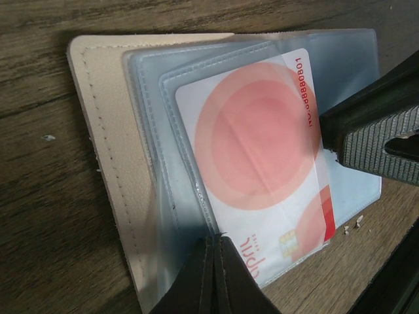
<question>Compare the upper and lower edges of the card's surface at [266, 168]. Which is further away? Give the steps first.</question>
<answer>Normal (right, down, forward): x=0.40, y=0.18, z=-0.90
Result: The lower edge.</answer>
